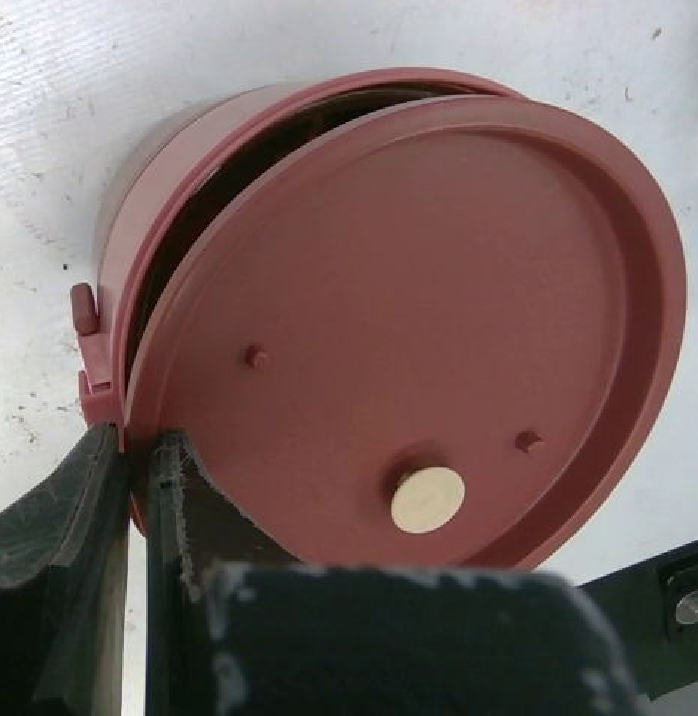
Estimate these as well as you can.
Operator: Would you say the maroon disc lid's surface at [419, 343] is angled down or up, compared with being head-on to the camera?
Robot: Down.
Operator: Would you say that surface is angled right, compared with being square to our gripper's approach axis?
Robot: Yes.
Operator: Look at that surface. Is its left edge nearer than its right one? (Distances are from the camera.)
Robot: Yes.
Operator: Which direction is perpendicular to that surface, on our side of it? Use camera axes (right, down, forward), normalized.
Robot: [0.45, 0.39, -0.80]
